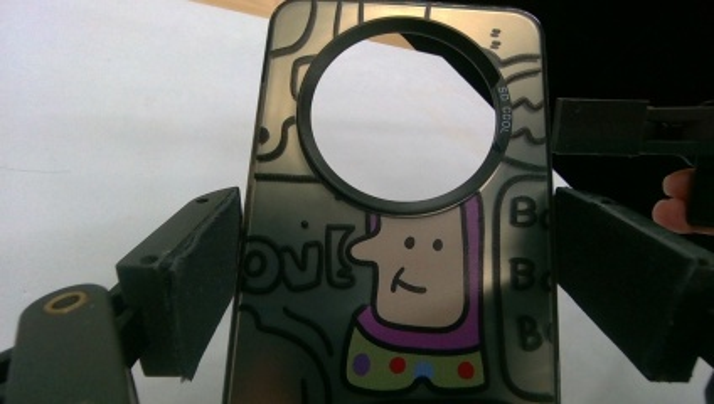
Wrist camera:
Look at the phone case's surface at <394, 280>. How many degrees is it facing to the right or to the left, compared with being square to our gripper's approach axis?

1° left

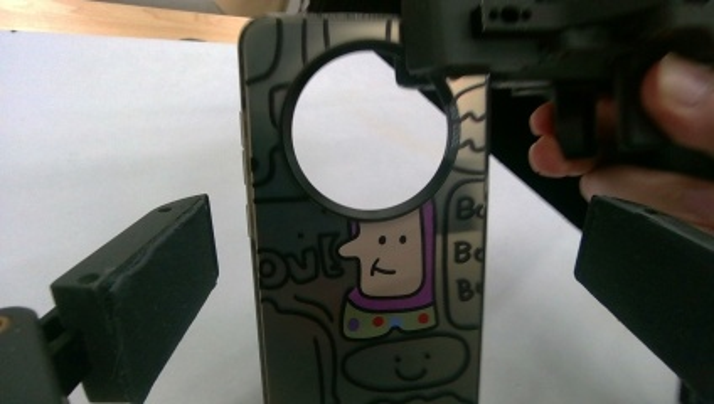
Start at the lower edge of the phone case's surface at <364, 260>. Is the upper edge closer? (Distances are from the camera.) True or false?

true

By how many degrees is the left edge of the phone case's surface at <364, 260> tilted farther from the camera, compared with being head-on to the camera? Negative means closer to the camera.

-7

